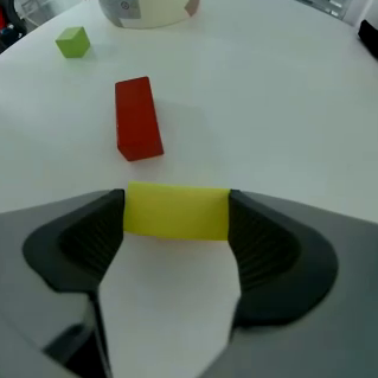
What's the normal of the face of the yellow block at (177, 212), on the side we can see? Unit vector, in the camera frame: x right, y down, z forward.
[0.02, 0.06, -1.00]
